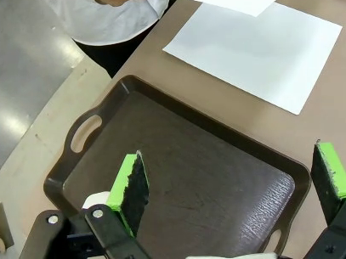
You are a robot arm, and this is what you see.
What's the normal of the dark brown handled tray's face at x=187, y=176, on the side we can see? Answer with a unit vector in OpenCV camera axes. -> [-0.28, -0.36, -0.89]
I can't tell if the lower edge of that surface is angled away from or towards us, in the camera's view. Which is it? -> Towards
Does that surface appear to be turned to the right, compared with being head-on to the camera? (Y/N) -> N
